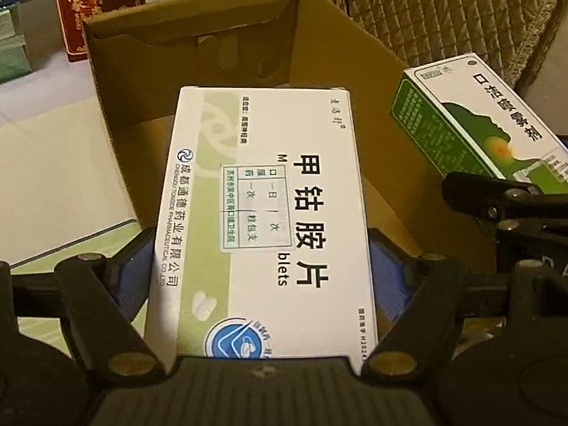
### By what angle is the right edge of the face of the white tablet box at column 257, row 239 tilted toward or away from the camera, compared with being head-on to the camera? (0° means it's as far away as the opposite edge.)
0 degrees

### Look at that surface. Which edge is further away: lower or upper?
the upper edge

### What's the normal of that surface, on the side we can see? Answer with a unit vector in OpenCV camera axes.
(0.06, -0.47, -0.88)

